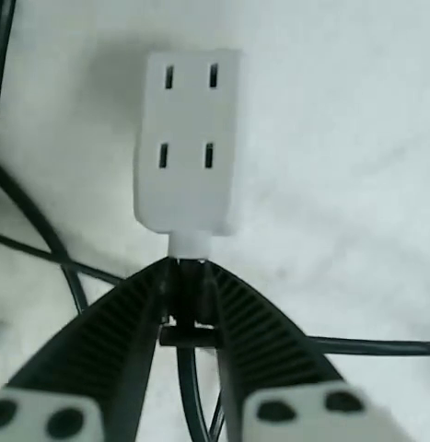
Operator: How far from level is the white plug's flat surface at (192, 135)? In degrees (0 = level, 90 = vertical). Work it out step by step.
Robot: Normal (right, down, forward): (-0.08, -0.04, -1.00)
Up: (0.02, 0.39, -0.92)
Result: 26 deg
